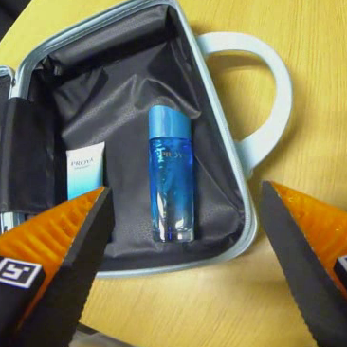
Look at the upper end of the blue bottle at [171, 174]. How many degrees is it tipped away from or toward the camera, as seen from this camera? away from the camera by 7°
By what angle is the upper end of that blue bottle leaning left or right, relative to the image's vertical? left by 3°
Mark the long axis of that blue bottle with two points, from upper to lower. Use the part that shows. [168, 105] and [174, 242]
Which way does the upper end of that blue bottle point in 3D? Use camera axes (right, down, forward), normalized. (-0.04, -0.99, 0.12)
